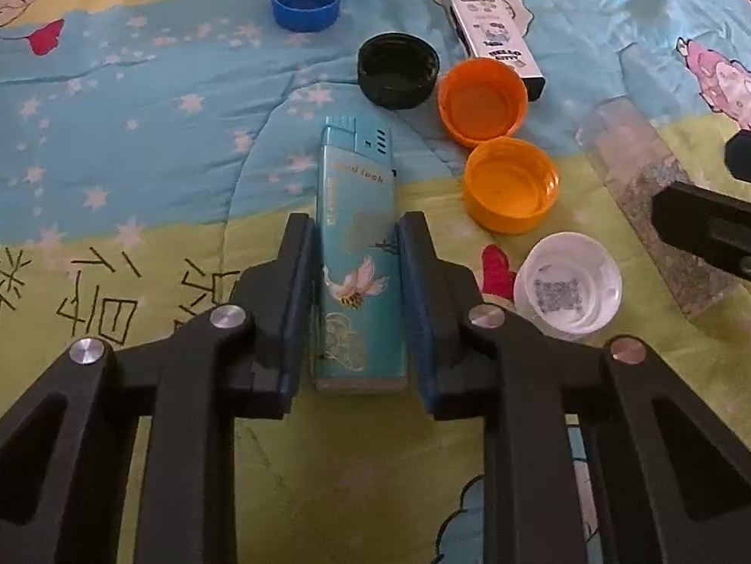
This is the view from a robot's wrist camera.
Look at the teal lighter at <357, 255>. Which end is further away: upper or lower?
upper
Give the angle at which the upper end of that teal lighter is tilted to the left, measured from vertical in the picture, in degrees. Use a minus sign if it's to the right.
2
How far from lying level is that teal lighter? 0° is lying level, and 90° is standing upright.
5 degrees
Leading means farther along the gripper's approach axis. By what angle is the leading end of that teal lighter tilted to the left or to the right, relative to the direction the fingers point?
left by 3 degrees
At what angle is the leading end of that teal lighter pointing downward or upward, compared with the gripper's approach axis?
up by 36 degrees
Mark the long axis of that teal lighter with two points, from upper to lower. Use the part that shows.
<351, 116> and <363, 392>
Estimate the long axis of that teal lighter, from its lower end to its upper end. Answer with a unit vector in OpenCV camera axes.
x=-0.06, y=-0.95, z=0.29
